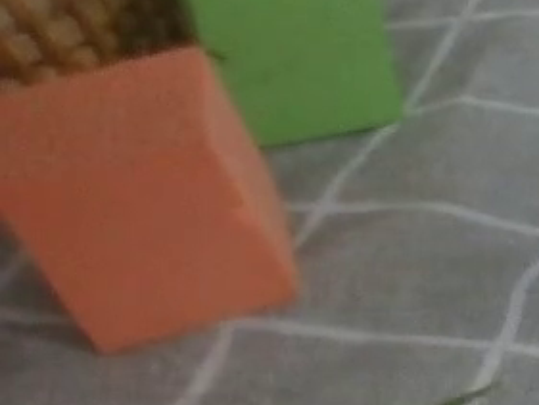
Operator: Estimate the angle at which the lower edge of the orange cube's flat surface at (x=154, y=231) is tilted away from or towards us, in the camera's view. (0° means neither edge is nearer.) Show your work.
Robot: Normal (right, down, forward): (0.22, 0.53, -0.82)
Result: Away from us by 34°
